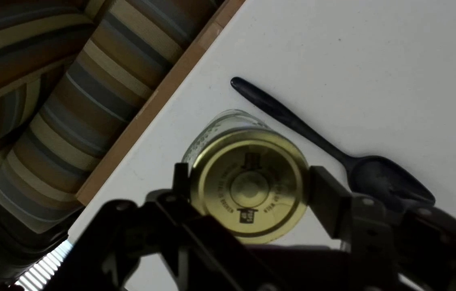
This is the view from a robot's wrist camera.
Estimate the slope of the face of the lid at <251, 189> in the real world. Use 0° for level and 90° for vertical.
5°

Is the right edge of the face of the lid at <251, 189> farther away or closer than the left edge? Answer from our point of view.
Farther away

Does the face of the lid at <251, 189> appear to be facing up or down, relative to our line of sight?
Down

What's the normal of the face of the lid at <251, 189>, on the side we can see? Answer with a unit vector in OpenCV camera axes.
x=0.07, y=0.15, z=-0.99

